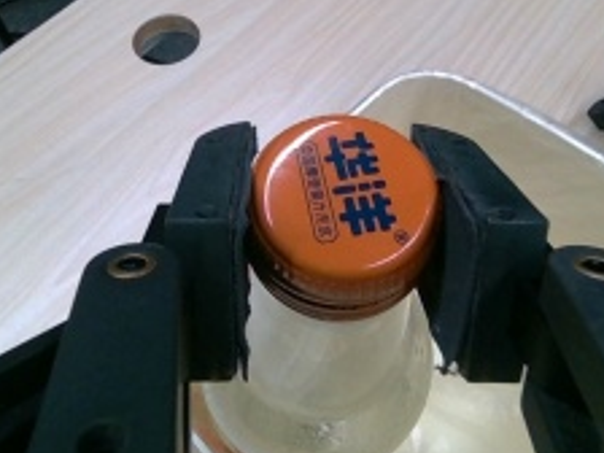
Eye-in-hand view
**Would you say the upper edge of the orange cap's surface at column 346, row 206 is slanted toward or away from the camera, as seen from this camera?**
away

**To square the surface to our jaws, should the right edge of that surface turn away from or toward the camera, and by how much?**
0°

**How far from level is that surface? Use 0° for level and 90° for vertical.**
3°

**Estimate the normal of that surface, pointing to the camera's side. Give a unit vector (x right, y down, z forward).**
[0.03, -0.46, -0.89]

